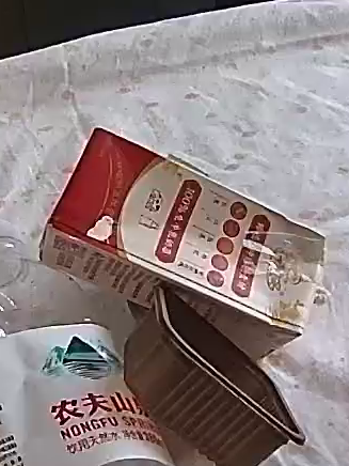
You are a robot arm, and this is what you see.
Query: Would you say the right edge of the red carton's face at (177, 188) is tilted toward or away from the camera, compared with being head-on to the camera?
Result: Away
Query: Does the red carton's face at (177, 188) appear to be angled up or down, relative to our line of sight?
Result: Up
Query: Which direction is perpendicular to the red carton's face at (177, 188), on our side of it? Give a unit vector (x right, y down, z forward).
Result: [0.34, -0.31, -0.89]
